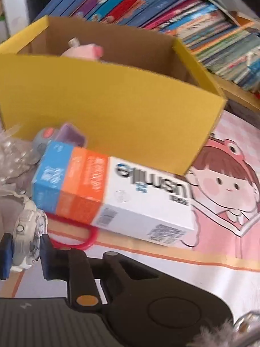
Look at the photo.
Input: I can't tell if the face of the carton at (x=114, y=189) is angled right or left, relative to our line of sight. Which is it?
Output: right
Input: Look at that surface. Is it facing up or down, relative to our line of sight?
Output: up
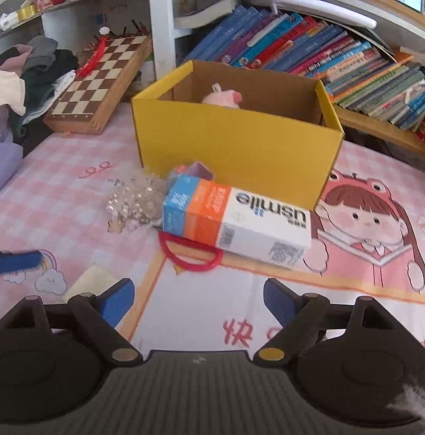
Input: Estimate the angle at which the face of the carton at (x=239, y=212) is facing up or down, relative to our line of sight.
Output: 44° up
